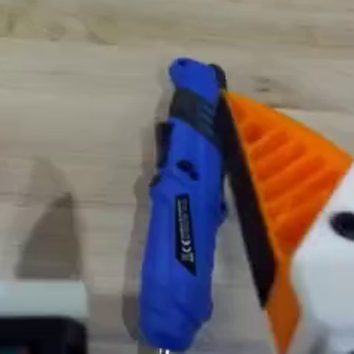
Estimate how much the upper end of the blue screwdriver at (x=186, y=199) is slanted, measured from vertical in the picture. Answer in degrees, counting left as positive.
-6
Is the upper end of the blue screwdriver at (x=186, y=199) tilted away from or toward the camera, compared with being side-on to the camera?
away
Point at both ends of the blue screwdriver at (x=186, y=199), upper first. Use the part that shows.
(x=199, y=60) and (x=171, y=352)
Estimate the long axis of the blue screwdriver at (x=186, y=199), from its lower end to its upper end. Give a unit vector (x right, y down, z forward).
x=0.12, y=-0.95, z=0.29
